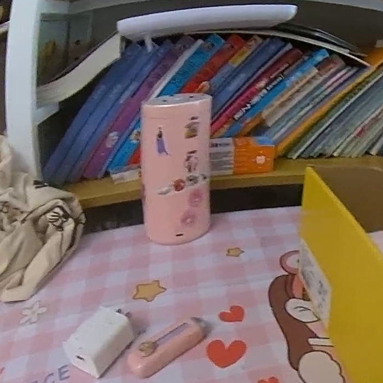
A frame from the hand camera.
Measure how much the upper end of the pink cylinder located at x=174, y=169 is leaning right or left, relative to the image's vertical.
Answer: 0°
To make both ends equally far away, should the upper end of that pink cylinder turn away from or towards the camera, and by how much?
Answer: Turn it away from the camera by 17°
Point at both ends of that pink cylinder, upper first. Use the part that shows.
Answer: x=178, y=94 and x=177, y=245
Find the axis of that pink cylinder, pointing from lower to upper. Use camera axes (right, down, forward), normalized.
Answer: [-0.04, -0.94, -0.34]
